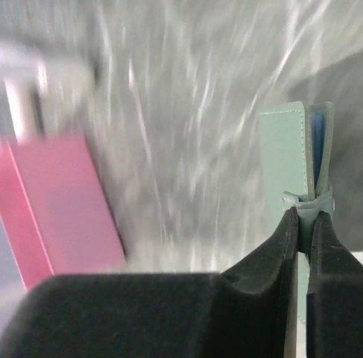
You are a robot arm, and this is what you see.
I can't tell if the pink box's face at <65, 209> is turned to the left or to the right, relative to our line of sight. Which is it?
Right.

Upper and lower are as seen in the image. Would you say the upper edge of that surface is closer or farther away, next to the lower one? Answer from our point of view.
Farther away.

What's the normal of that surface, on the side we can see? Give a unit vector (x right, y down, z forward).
(0.51, -0.26, -0.82)

